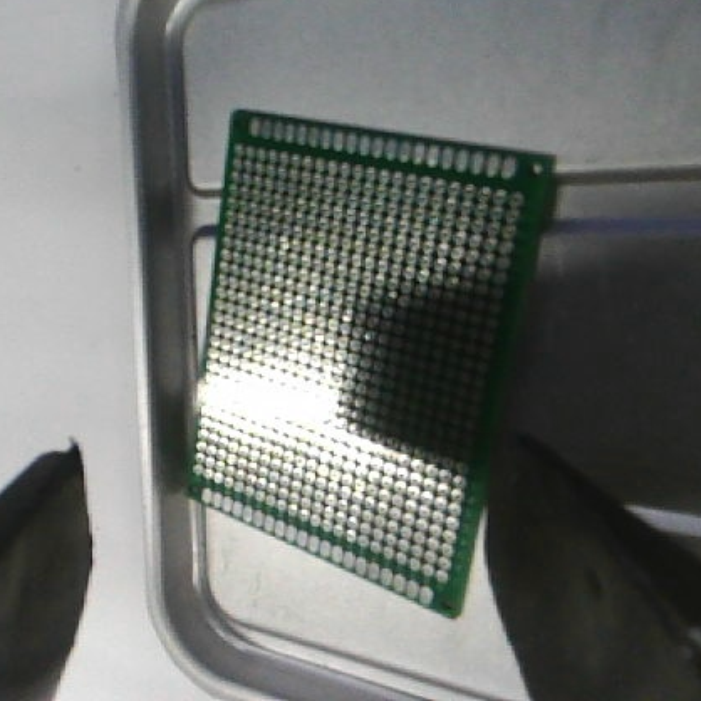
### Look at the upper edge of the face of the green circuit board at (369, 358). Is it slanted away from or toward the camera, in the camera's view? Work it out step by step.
Normal (right, down, forward): (-0.46, 0.18, -0.87)
Result: toward

